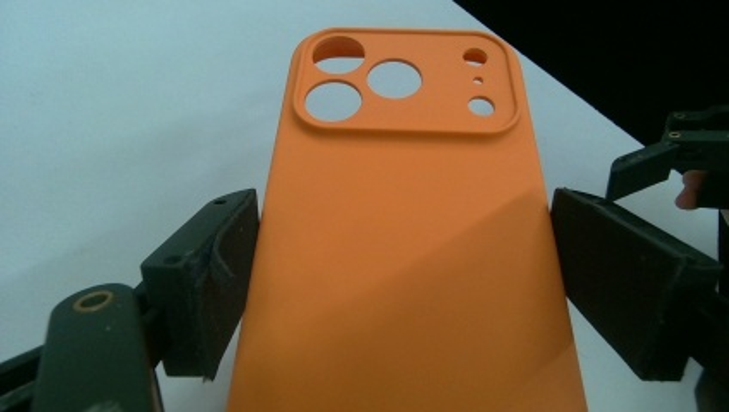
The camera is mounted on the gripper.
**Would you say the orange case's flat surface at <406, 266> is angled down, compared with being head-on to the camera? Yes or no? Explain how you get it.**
Normal (right, down, forward): x=-0.03, y=-0.41, z=-0.91
Result: no

